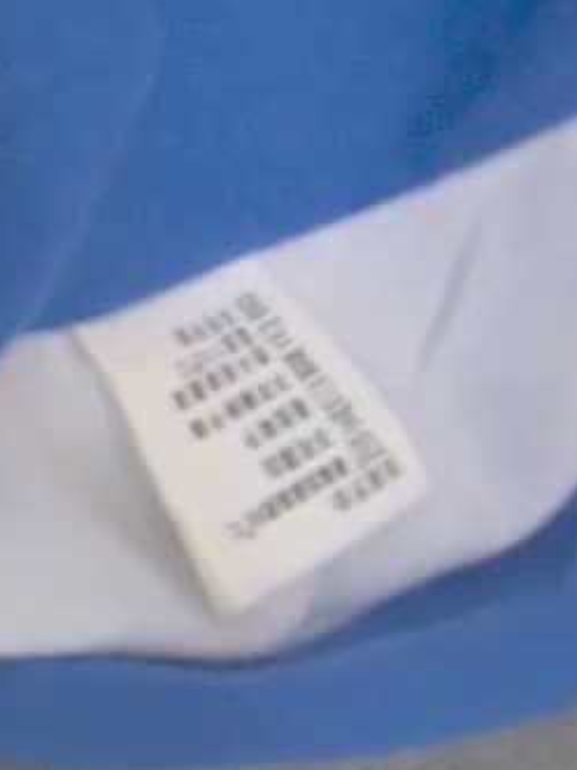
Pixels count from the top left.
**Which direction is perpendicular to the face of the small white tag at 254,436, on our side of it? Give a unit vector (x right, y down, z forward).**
[0.67, -0.32, -0.67]

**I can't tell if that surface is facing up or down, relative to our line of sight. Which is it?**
Up.

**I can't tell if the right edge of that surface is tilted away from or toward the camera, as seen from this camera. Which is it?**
Away from the camera.

